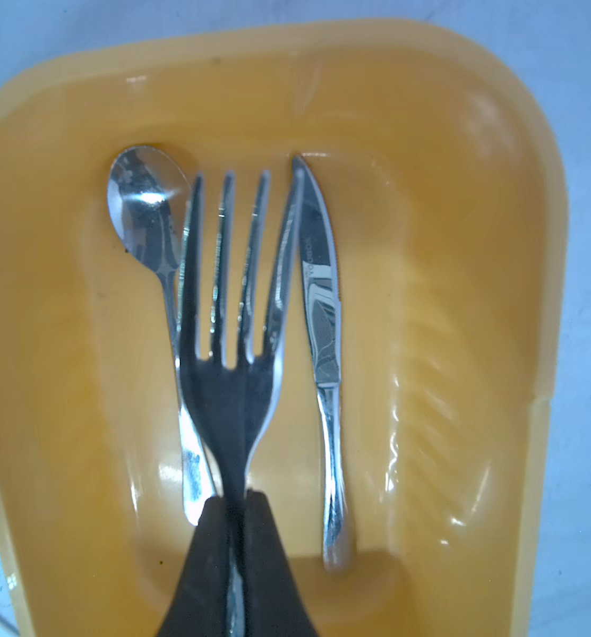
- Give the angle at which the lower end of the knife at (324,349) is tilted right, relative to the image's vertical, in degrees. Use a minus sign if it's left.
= 5
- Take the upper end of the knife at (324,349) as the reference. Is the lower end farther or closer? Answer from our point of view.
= farther
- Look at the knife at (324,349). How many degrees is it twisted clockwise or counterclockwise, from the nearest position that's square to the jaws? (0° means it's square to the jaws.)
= 8 degrees counterclockwise
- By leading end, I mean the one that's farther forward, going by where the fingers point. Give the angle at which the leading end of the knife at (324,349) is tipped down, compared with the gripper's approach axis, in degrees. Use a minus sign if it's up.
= -75
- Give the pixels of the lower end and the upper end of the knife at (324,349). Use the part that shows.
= (343,572) and (308,152)
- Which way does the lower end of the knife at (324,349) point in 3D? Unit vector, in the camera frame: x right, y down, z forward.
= x=0.10, y=0.96, z=0.25
